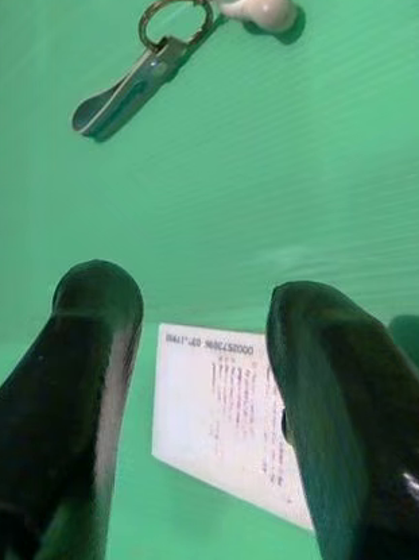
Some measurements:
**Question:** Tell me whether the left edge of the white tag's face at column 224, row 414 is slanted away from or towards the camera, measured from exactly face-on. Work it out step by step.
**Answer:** Normal (right, down, forward): x=-0.73, y=-0.08, z=-0.67
Result: Away from the camera

